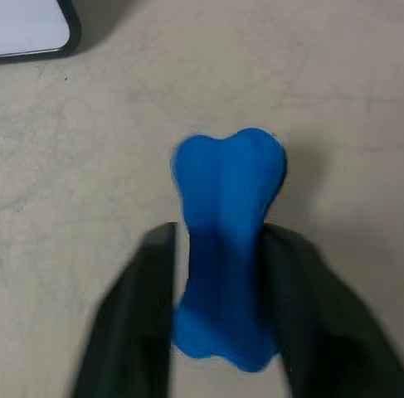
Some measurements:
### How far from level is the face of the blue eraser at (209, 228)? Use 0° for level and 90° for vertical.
11°

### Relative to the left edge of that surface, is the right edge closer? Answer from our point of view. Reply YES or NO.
YES

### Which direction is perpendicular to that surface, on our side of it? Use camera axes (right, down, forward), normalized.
(-0.27, -0.15, -0.95)

